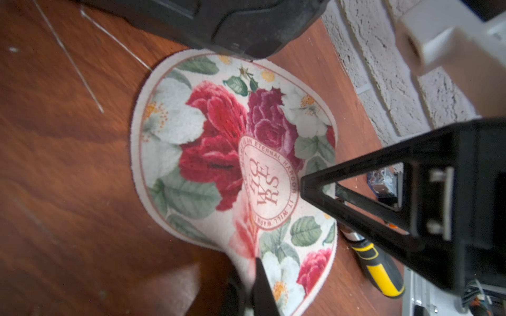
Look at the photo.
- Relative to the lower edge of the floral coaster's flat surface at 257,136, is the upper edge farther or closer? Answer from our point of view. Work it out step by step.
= Normal (right, down, forward): x=0.60, y=-0.22, z=-0.77
Result: Farther
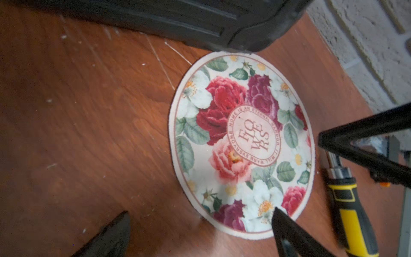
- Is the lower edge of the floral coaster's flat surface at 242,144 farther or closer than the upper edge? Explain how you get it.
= Normal (right, down, forward): x=0.38, y=-0.22, z=-0.90
Result: Closer
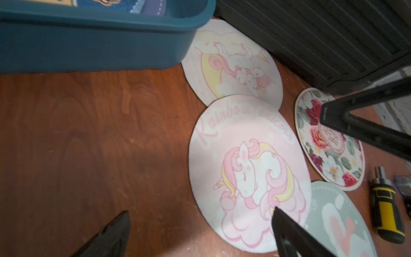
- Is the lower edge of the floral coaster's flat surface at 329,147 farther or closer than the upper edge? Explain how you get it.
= Normal (right, down, forward): x=0.35, y=-0.33, z=-0.88
Result: Closer
